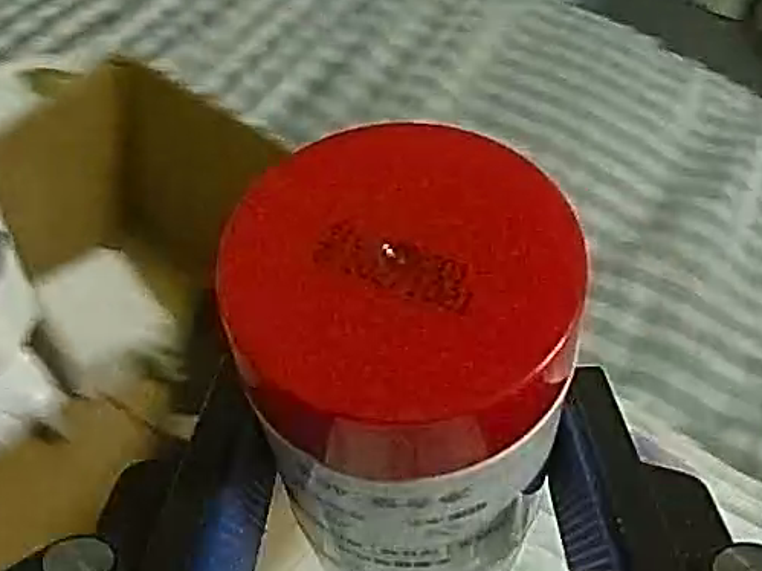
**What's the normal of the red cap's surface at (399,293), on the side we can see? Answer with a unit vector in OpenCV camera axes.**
x=-0.06, y=-0.54, z=-0.84

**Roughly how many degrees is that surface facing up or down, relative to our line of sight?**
up by 32°

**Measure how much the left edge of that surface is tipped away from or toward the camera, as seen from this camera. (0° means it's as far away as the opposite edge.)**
away from the camera by 3°

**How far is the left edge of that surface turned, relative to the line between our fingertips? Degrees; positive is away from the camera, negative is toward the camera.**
2

